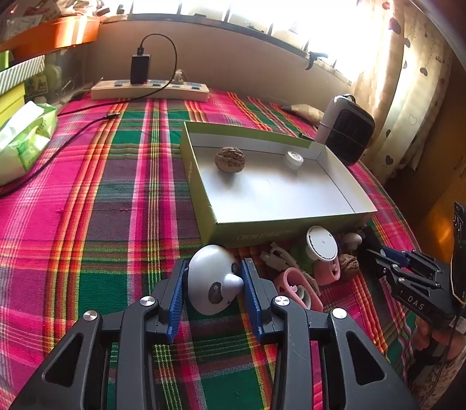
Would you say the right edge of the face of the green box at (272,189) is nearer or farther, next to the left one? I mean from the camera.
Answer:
Farther
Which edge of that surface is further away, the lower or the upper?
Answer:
The upper edge
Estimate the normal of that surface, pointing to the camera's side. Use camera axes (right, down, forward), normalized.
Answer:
x=0.31, y=-0.64, z=-0.70
